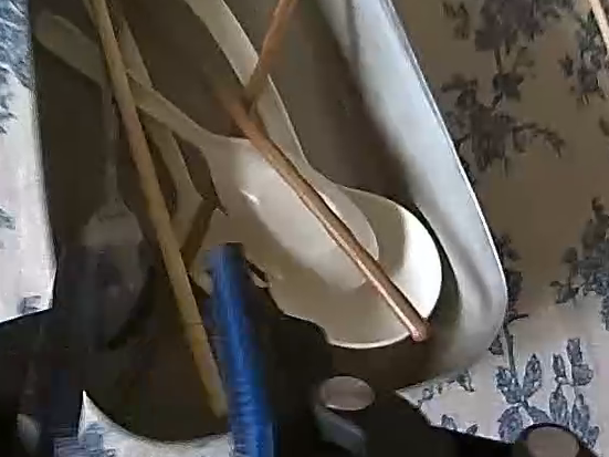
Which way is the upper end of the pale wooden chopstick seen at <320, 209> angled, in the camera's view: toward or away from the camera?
away
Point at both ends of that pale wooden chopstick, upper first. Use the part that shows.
<210, 82> and <428, 338>
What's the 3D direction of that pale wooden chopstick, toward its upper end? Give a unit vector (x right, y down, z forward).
(-0.62, -0.74, 0.25)
